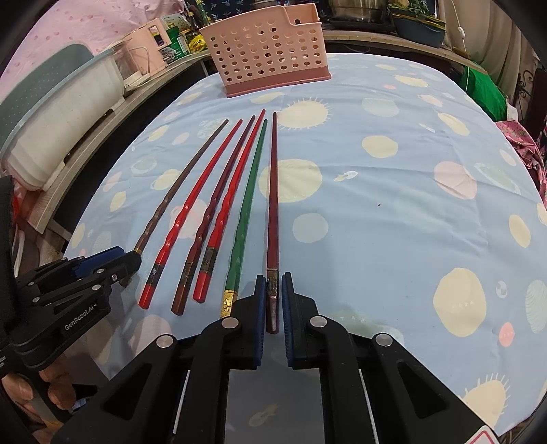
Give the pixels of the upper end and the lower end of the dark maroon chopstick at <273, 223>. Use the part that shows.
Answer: <274, 112> and <272, 333>
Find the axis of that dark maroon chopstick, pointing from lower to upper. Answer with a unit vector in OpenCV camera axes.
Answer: (0.01, -0.83, 0.56)
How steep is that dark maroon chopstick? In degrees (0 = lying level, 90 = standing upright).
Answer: 1°
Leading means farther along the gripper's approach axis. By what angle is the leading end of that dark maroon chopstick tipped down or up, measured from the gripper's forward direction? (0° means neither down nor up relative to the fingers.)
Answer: Up by 43°
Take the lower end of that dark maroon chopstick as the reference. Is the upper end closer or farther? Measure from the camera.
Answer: Farther
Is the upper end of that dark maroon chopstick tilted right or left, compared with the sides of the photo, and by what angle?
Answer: Right by 1°
